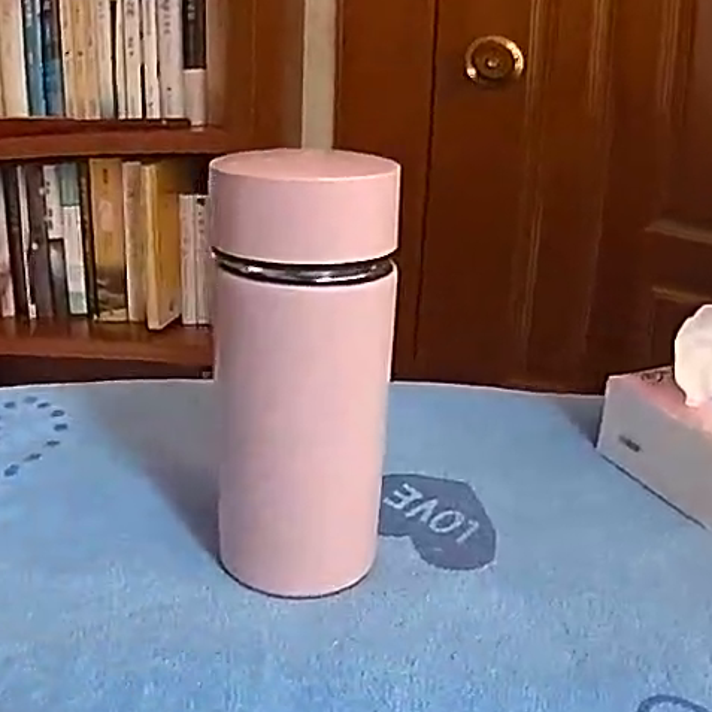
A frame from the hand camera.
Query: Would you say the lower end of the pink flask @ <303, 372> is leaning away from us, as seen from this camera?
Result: yes
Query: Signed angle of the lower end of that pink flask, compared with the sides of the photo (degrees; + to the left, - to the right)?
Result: 0
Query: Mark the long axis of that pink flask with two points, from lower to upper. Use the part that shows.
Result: <303, 596> and <301, 149>
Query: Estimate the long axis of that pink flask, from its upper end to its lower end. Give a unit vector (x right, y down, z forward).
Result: x=-0.03, y=0.93, z=0.37
